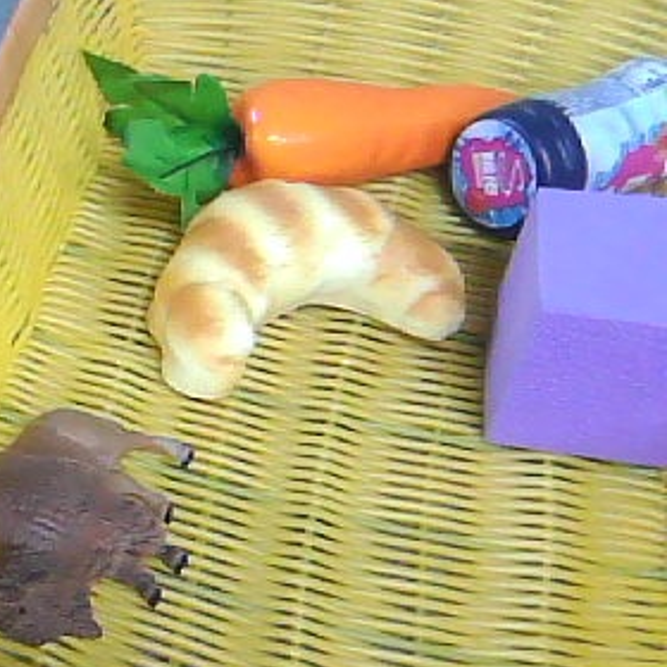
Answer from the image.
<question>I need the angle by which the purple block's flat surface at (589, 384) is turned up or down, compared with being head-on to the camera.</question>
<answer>Down by 45 degrees</answer>
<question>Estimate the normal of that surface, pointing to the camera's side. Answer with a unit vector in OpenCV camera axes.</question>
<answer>x=-0.06, y=0.67, z=-0.74</answer>
